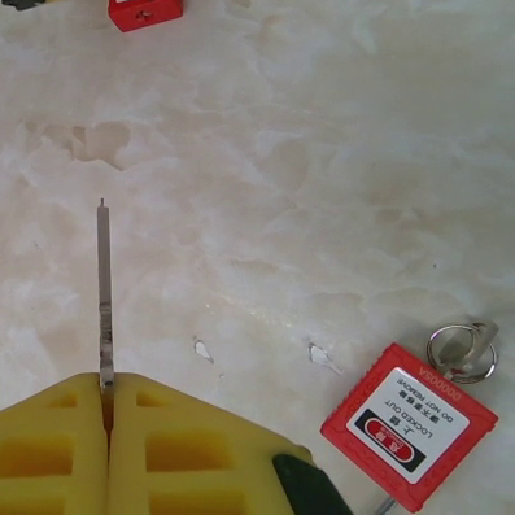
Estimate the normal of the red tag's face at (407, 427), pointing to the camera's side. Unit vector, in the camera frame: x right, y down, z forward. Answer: (-0.23, -0.13, -0.96)
